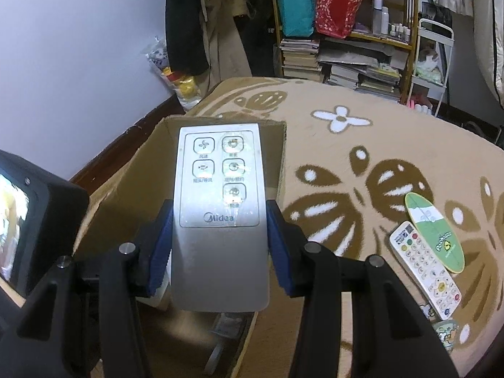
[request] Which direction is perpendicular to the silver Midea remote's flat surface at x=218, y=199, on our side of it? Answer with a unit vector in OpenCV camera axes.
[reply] (0.02, -0.30, -0.95)
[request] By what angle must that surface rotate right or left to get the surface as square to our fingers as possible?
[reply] turn it right by 9 degrees
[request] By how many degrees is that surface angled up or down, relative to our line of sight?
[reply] up by 15 degrees
